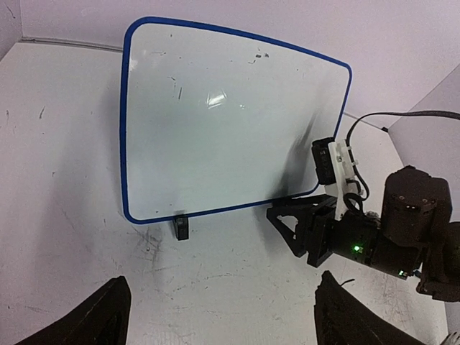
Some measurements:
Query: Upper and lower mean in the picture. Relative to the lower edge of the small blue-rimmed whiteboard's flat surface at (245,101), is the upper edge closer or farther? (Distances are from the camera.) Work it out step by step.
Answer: Normal (right, down, forward): (0.47, 0.52, -0.72)
Result: closer
